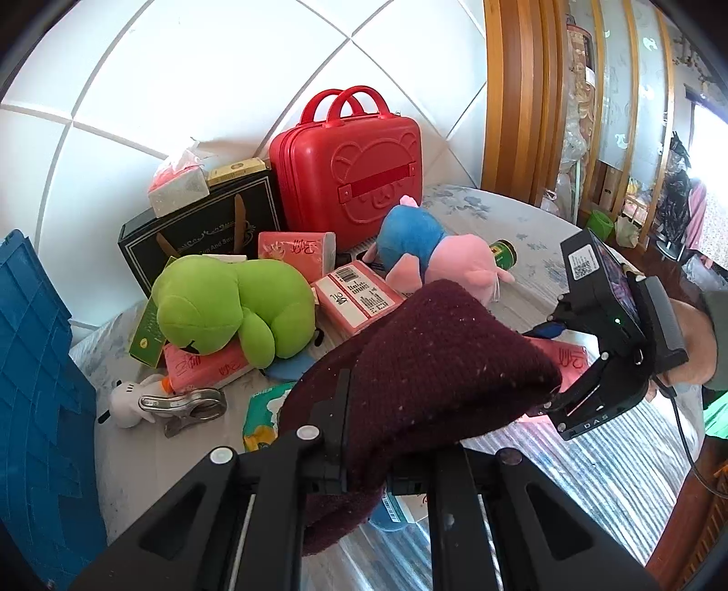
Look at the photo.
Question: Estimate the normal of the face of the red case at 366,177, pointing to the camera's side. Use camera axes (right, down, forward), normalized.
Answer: [0.70, 0.38, -0.60]

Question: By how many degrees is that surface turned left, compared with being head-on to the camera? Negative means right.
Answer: -45

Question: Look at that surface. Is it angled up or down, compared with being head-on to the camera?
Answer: Down.

